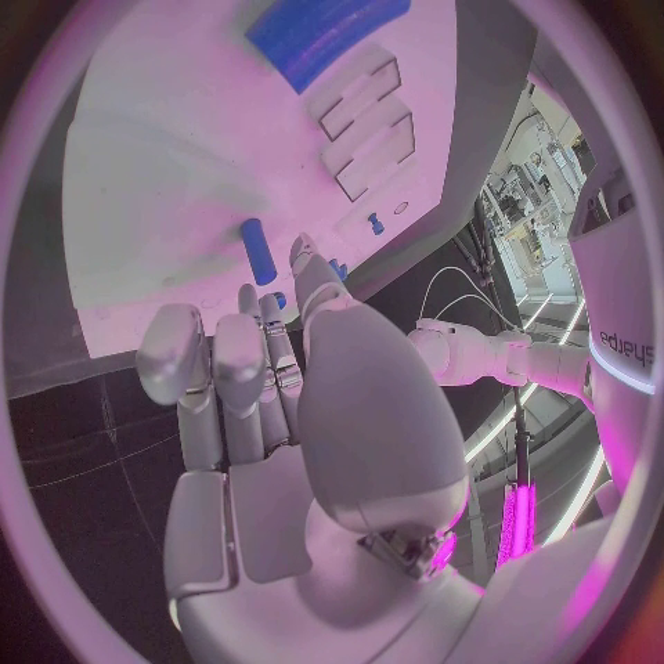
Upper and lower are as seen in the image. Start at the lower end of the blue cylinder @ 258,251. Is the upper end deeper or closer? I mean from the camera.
Deeper.

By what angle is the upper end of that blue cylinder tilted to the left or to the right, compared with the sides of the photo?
To the left by 18°.

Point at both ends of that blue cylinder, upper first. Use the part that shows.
248,219 and 268,283

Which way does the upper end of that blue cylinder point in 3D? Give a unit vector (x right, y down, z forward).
(-0.44, -0.89, 0.12)

